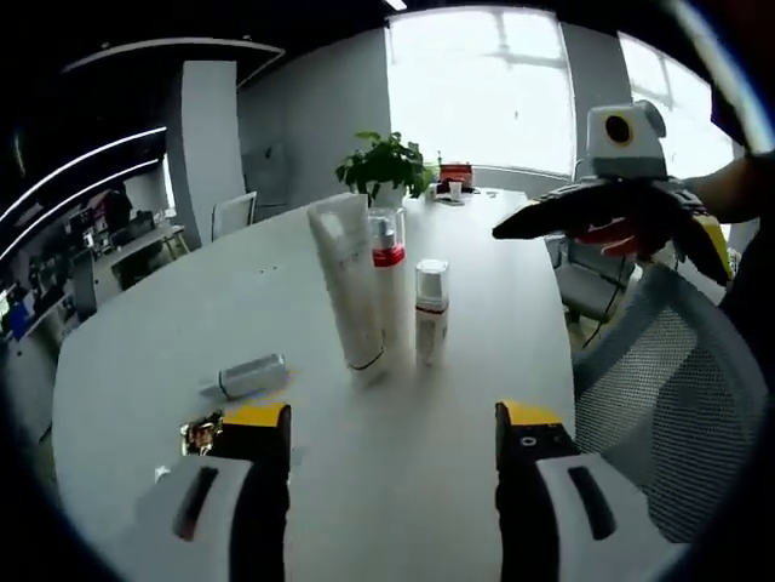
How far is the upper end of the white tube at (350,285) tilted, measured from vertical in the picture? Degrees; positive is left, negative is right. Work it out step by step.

Ends: upper (334,195); lower (369,375)
Result: 11

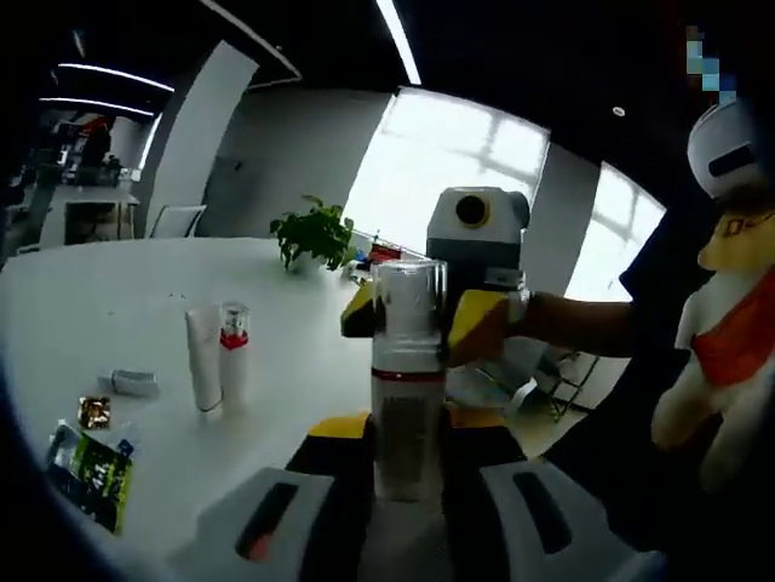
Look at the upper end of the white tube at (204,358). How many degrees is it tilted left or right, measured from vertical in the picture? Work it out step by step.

Ends: upper (203,304); lower (210,411)
Result: 4° left

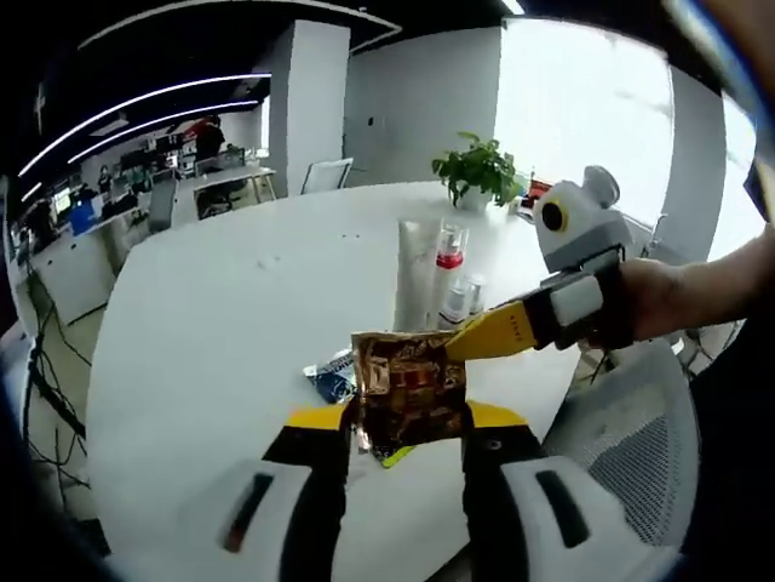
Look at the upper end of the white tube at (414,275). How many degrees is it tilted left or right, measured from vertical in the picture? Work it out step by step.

Ends: upper (418,218); lower (408,333)
Result: 5° right

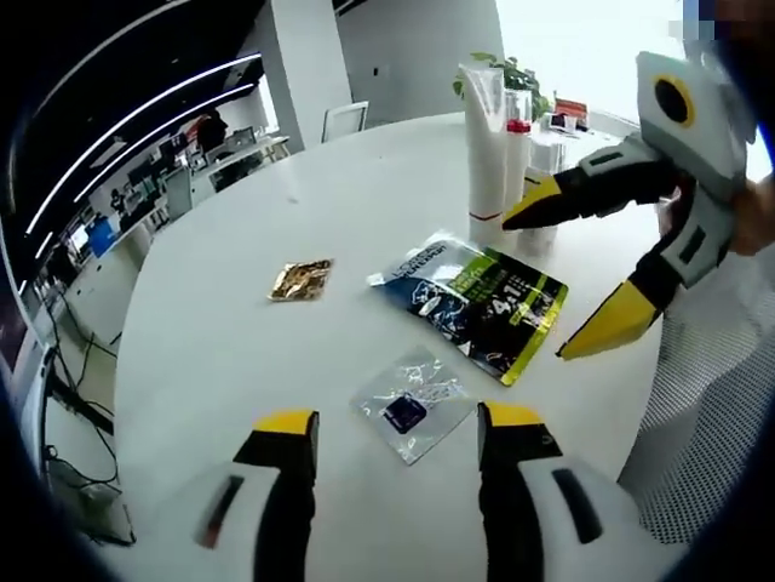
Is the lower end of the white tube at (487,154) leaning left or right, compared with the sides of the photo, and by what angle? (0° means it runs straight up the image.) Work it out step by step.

Ends: lower (484,245); upper (482,66)
Result: 1° right

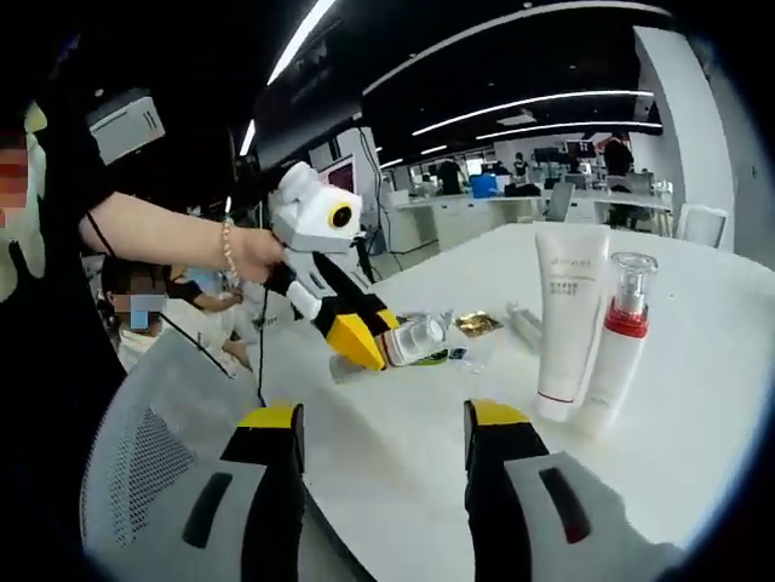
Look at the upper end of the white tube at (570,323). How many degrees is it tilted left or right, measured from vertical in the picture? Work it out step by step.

Ends: upper (569,224); lower (553,420)
Result: 5° right

